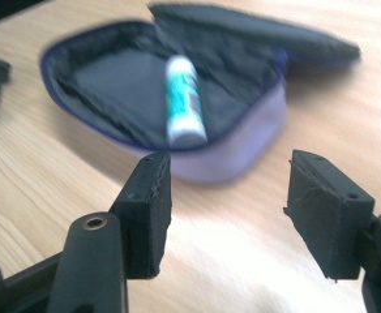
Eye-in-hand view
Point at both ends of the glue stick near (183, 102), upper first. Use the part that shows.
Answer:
(179, 55) and (186, 147)
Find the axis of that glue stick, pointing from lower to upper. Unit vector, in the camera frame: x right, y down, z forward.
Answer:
(-0.06, -0.69, 0.72)
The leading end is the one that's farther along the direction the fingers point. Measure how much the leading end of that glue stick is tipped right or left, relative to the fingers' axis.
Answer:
6° left.
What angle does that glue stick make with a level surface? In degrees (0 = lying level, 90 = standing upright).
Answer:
4°.
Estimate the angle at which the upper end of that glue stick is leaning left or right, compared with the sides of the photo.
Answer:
4° left.
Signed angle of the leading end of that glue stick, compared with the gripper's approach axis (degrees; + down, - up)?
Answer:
-26
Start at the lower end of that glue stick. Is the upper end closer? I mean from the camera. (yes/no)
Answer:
No.
